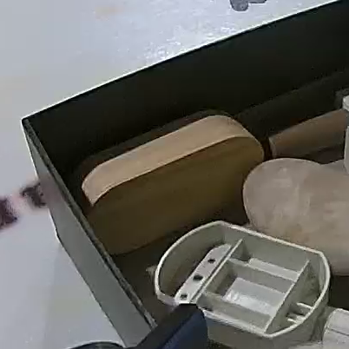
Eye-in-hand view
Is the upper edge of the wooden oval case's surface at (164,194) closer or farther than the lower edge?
Closer.
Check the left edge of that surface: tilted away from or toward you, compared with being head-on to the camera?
Toward.
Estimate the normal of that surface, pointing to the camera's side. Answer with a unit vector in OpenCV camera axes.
(0.42, 0.47, -0.78)
